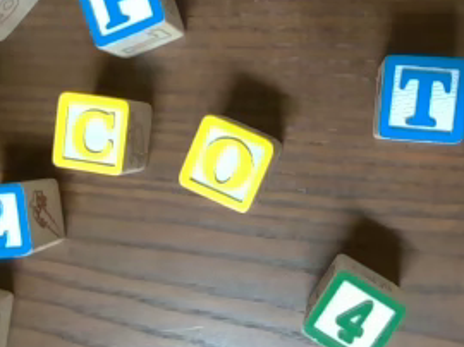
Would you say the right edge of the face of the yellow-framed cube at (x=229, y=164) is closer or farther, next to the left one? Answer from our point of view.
Closer
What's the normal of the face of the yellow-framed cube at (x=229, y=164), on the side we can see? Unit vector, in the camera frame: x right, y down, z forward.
(-0.18, 0.07, -0.98)
